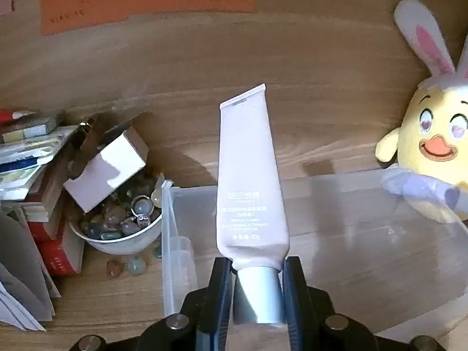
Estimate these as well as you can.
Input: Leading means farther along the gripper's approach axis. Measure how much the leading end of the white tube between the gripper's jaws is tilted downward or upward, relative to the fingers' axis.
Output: 38 deg up
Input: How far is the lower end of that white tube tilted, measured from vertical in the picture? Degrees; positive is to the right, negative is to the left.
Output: 5
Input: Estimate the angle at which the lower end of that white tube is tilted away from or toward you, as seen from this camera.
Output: 41 deg toward
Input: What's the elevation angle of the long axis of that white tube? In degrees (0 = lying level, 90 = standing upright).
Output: 14 deg
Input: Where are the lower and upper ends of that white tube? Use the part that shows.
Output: (260, 324) and (242, 85)
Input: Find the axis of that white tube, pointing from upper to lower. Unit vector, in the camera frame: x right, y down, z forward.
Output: x=0.03, y=0.77, z=-0.64
